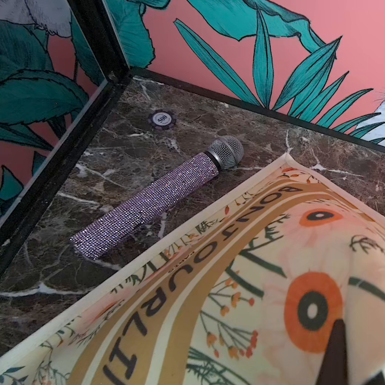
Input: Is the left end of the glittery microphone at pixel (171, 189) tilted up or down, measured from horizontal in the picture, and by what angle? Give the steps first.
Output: Ends: left (79, 252); right (240, 142)
Result: down by 34°
